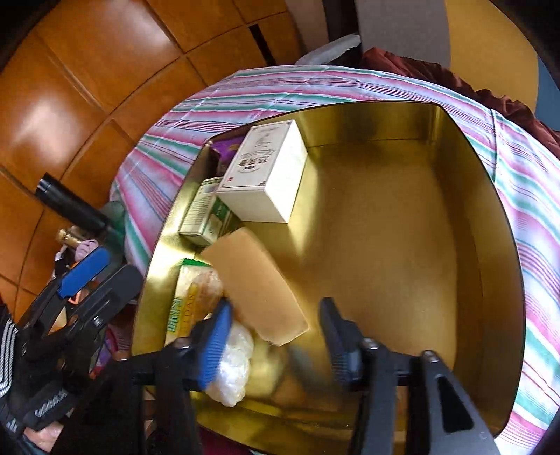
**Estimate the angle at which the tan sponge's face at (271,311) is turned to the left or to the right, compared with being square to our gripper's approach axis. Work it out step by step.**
Normal (right, down, forward): [-0.06, -0.19, -0.98]
Fingers: [-0.02, -0.18, 0.98]
Result: 5° left

